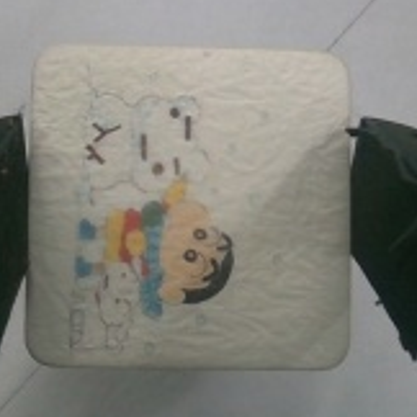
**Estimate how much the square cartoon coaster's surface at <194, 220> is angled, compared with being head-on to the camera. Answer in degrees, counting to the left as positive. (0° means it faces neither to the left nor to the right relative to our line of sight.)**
-7

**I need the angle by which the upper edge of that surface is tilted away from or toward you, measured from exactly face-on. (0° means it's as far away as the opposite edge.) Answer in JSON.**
{"direction": "away", "degrees": 7}

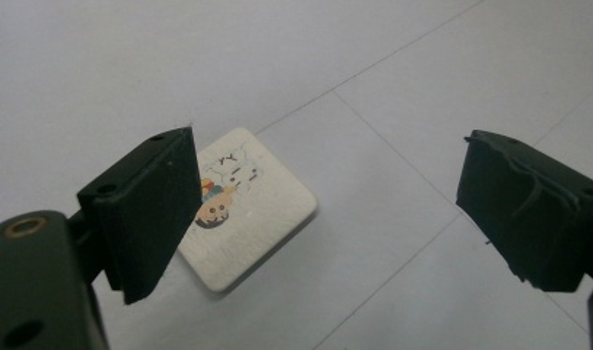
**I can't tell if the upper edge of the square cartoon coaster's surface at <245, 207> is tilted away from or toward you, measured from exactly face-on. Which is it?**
Away

